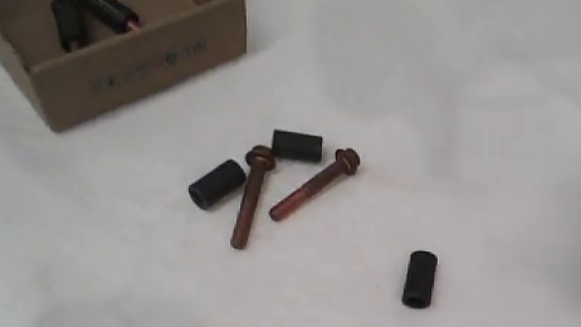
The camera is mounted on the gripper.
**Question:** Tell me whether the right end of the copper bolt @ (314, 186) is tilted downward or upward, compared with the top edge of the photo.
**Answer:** up

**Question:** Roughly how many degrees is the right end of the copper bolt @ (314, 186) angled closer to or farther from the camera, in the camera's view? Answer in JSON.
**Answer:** {"direction": "farther", "degrees": 25}

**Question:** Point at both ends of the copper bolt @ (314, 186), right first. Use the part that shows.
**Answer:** (357, 154) and (271, 218)

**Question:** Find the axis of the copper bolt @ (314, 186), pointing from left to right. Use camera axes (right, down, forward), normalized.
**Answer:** x=0.74, y=-0.53, z=0.41

